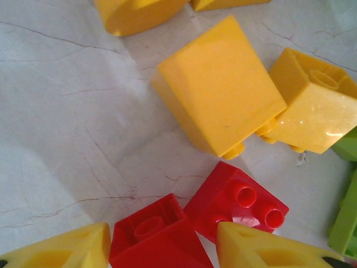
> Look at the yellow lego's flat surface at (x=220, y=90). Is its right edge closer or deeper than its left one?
deeper
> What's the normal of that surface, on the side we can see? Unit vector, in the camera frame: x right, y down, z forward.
x=0.17, y=0.05, z=-0.98
